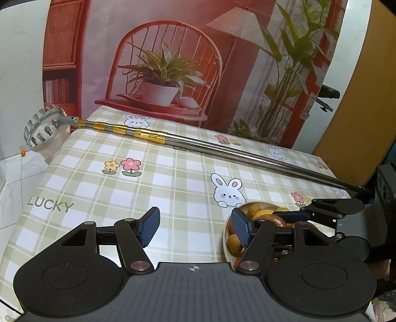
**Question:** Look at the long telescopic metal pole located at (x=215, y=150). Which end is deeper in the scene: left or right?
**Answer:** The right end.

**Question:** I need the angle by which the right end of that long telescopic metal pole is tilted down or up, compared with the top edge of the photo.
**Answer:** Down by 14°.

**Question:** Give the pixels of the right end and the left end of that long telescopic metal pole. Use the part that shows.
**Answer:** (x=370, y=194) and (x=56, y=118)

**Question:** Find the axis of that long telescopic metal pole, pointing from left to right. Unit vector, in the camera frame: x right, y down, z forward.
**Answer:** x=0.97, y=0.21, z=0.15

